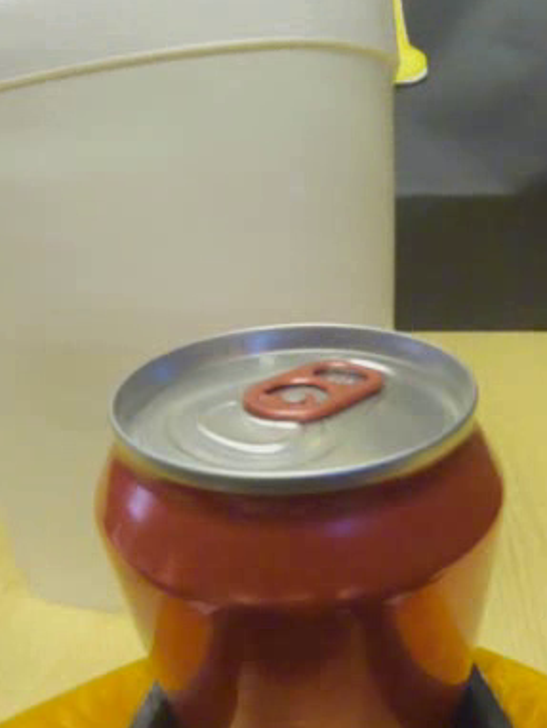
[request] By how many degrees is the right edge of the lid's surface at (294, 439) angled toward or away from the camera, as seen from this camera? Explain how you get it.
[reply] Normal (right, down, forward): (-0.09, -0.87, -0.49)
Result: 7° toward
